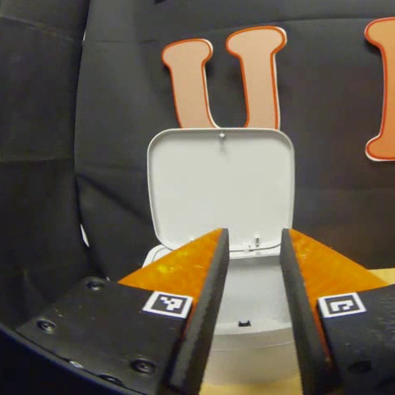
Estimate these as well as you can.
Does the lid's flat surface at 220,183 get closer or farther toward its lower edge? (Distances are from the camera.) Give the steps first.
Normal (right, down, forward): x=-0.03, y=0.41, z=-0.91
Result: Farther
